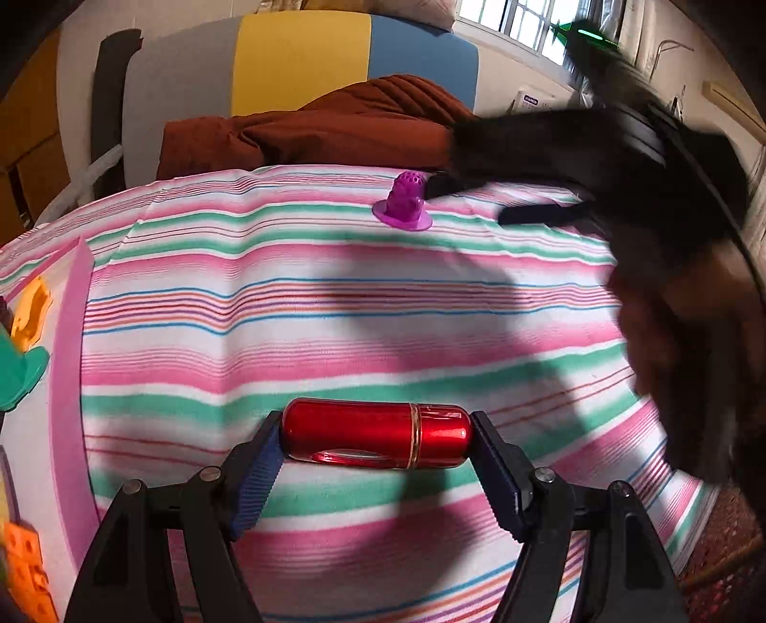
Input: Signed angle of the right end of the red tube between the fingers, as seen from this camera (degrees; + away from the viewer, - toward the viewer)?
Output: -1
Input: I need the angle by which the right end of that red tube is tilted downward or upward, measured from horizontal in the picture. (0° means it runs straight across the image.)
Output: downward by 2 degrees
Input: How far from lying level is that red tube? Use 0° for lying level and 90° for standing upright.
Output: 10 degrees
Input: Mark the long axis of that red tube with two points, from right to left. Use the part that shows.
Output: [471, 435] and [281, 429]
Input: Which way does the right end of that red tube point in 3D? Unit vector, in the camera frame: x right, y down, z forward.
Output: [1.00, 0.02, -0.01]
